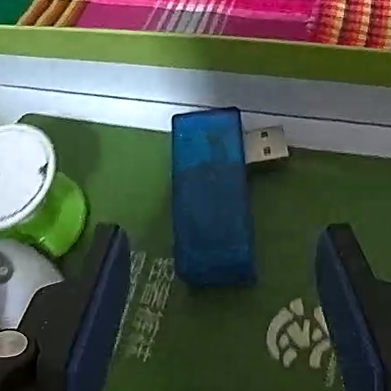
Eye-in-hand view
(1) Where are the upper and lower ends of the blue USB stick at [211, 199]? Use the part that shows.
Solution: [207, 110] and [216, 288]
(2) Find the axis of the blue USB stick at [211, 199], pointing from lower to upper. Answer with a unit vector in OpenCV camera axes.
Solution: [-0.03, -0.90, 0.43]
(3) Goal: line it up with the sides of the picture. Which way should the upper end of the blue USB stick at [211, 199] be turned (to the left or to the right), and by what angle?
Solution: Turn it right by 3°
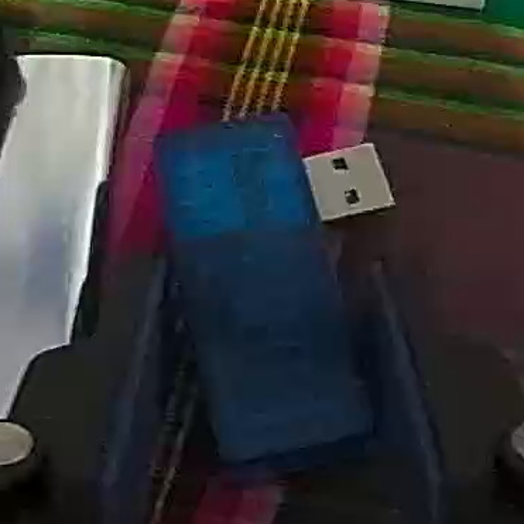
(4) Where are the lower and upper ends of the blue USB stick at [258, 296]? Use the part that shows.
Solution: [299, 469] and [218, 122]
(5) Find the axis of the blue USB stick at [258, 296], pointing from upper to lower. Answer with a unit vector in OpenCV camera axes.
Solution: [0.21, 0.90, -0.38]
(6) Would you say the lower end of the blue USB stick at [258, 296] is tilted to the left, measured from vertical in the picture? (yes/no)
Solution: No
